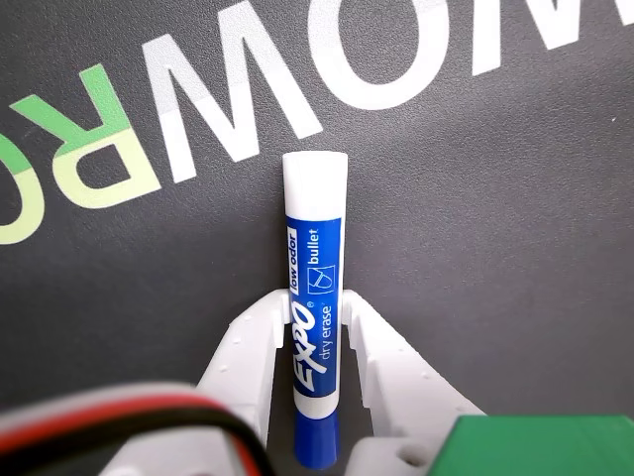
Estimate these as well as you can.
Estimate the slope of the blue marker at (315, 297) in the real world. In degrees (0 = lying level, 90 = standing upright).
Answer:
3 deg
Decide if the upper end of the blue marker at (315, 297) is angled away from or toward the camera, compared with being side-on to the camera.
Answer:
toward
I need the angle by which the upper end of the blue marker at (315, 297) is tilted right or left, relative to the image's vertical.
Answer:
0 deg
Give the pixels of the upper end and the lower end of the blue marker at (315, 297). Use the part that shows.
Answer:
(316, 151) and (314, 468)
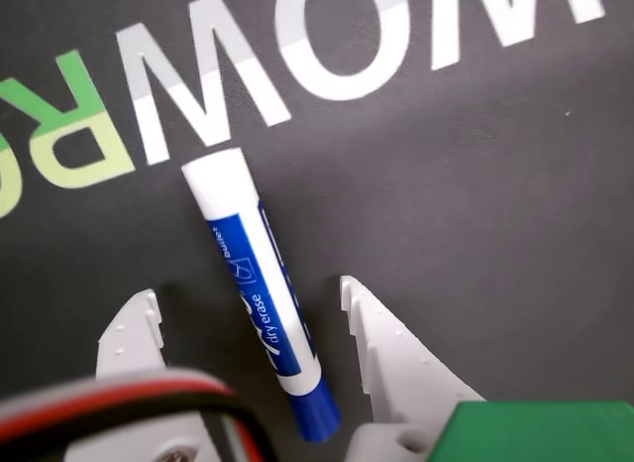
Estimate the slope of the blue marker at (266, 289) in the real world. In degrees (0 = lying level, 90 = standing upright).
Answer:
2 deg
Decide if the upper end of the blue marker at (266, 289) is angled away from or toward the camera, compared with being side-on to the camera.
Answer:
toward
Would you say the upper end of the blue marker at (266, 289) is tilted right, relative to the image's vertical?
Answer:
no
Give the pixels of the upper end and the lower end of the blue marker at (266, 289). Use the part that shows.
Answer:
(211, 154) and (327, 438)
